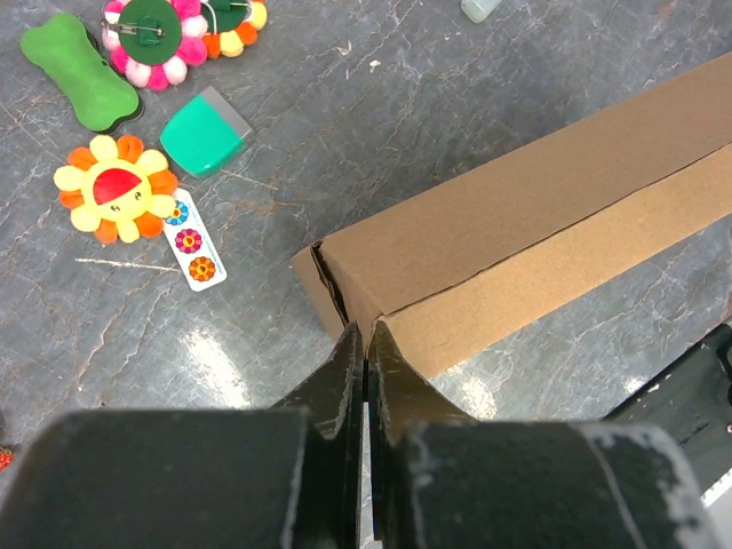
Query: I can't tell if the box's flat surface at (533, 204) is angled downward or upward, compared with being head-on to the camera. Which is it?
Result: up
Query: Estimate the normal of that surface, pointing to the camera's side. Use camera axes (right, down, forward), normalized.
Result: (-0.25, -0.77, -0.59)
